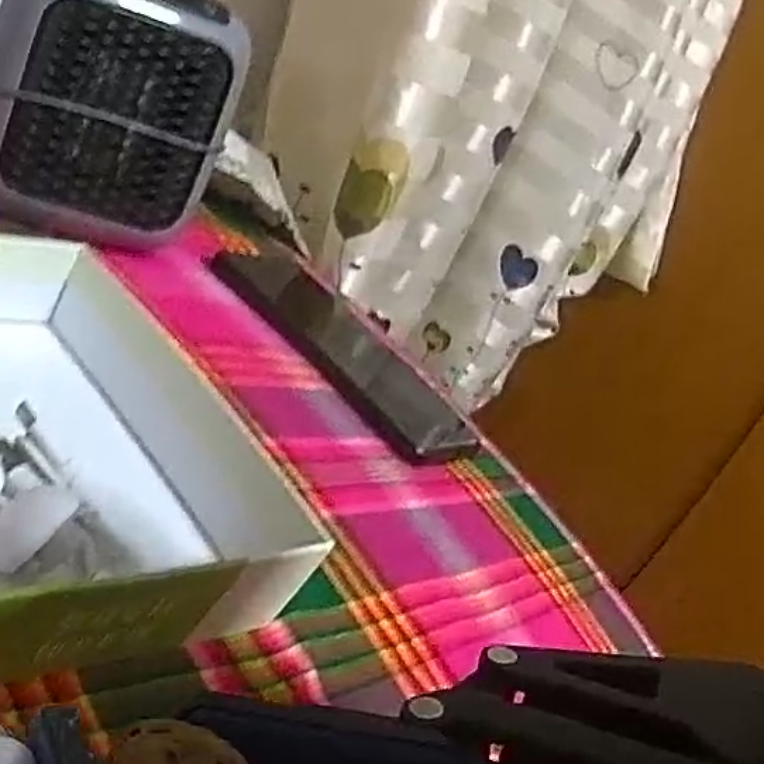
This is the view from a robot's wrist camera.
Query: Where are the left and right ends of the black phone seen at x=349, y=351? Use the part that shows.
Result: x=227, y=243 and x=464, y=467
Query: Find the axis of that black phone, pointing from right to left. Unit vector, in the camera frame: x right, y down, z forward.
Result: [-0.68, -0.63, 0.37]
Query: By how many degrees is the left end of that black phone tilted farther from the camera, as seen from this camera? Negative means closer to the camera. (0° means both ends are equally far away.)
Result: 25
